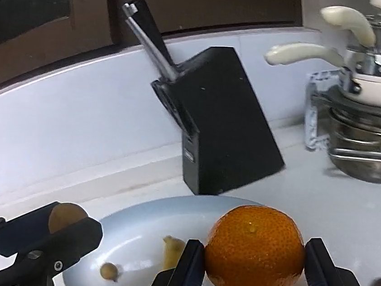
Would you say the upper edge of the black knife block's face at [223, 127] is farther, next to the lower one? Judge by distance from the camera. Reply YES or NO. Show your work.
Normal (right, down, forward): [0.31, 0.33, -0.89]
Result: NO

